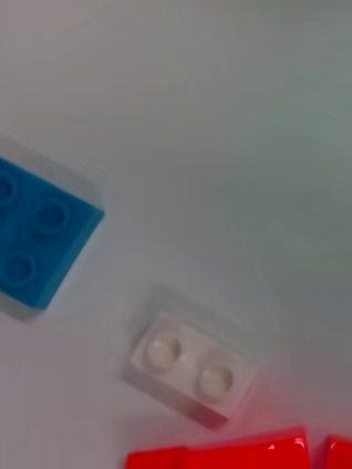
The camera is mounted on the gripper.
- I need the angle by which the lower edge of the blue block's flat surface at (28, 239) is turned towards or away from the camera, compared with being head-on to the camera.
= 9 degrees towards the camera
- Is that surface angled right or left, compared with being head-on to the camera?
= left
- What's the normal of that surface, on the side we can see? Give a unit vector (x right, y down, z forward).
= (-0.16, -0.14, -0.98)
